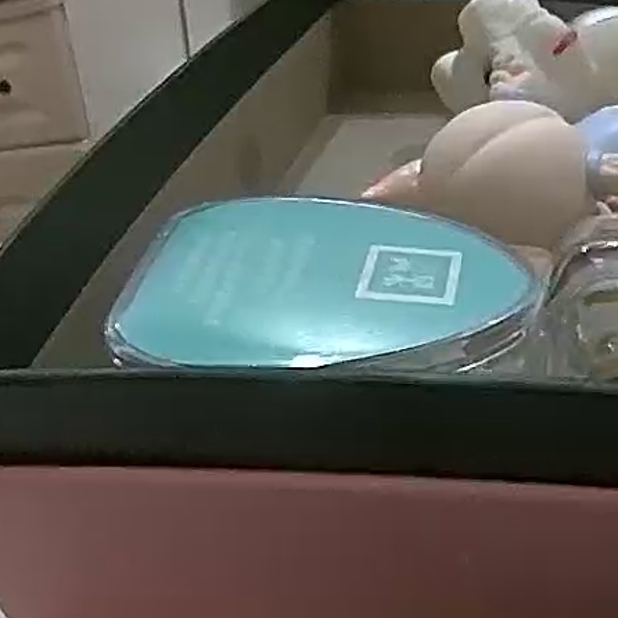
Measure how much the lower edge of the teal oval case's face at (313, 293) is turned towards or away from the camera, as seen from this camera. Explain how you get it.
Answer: Normal (right, down, forward): (-0.07, -0.80, -0.59)
Result: towards the camera by 55°
